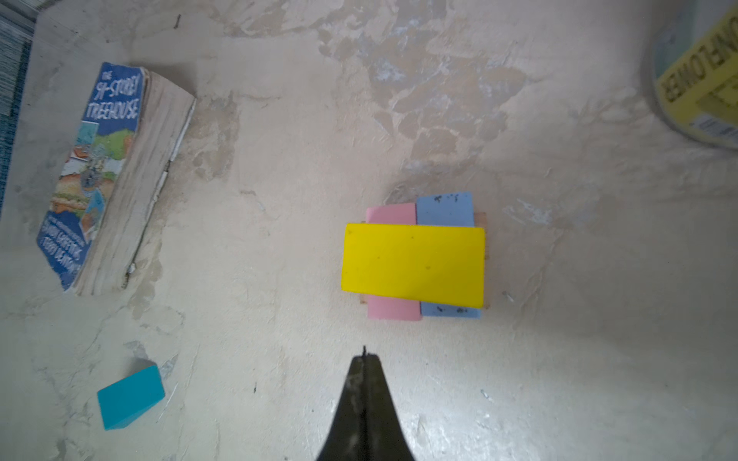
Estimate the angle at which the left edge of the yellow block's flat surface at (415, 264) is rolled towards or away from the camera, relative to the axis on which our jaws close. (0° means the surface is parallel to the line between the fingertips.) away by 18°
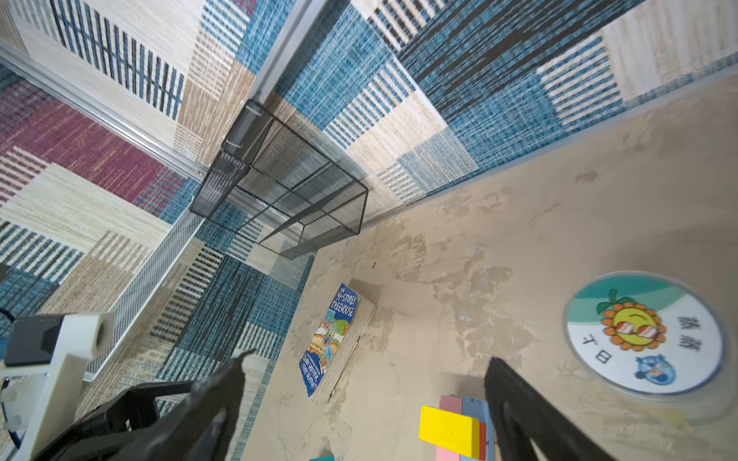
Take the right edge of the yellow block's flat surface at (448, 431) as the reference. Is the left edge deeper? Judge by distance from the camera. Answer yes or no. yes
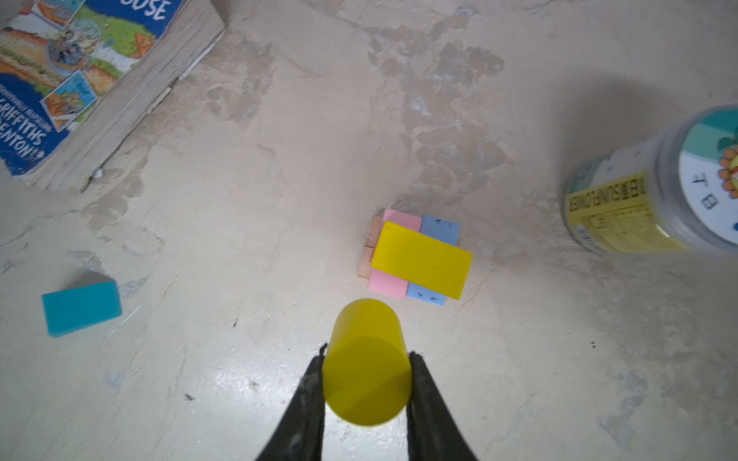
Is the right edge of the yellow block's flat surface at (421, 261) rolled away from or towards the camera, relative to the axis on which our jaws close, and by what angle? away by 1°
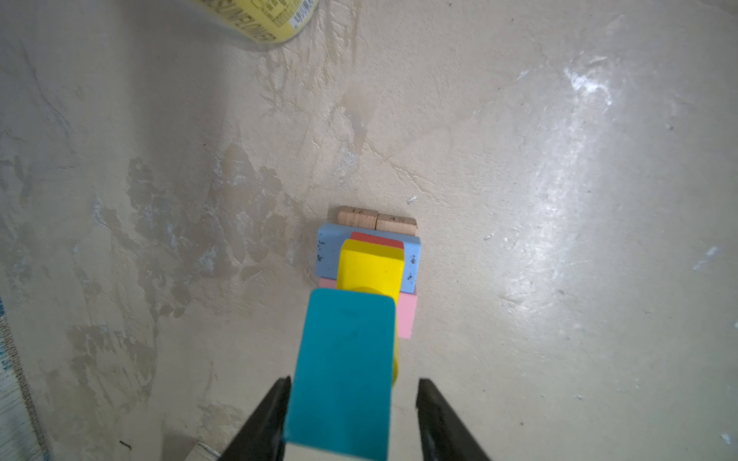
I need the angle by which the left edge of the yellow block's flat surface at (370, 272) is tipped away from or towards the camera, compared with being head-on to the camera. away by 6°
